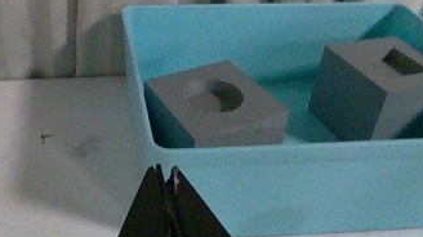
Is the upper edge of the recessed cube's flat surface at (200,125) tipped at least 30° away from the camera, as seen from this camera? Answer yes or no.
Yes
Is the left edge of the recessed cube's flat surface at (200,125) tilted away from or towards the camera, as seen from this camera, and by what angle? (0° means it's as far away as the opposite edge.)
Towards the camera by 8°
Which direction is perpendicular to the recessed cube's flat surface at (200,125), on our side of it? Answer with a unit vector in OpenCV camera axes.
(0.10, -0.78, -0.62)
